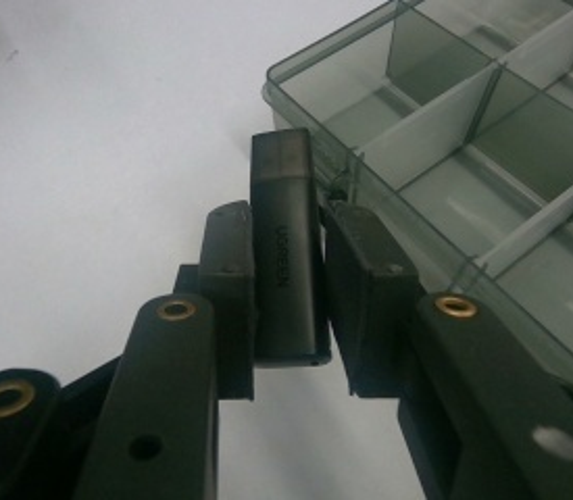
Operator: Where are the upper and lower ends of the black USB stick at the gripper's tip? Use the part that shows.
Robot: (279, 130) and (293, 364)
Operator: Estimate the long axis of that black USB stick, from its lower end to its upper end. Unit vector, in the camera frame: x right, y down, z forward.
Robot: [-0.05, -0.90, 0.44]
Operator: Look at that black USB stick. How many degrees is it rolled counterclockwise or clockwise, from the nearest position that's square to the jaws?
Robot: CCW by 2°
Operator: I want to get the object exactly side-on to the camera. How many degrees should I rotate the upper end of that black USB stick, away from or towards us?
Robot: turn it towards us by 28°
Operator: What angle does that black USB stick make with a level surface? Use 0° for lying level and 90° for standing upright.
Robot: 2°
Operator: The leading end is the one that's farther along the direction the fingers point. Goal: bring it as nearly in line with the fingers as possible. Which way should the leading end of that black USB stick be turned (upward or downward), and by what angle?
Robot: turn it down by 47°
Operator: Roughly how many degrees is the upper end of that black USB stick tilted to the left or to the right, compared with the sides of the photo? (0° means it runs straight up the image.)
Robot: left by 3°
